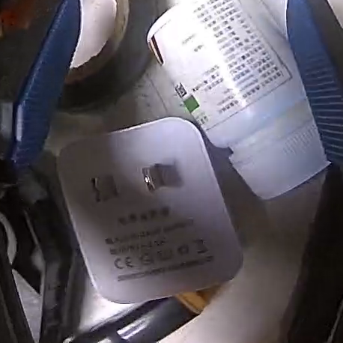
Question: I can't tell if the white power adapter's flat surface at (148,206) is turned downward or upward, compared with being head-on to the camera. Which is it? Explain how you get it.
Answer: Normal (right, down, forward): [-0.08, 0.07, -0.99]
Result: Down.

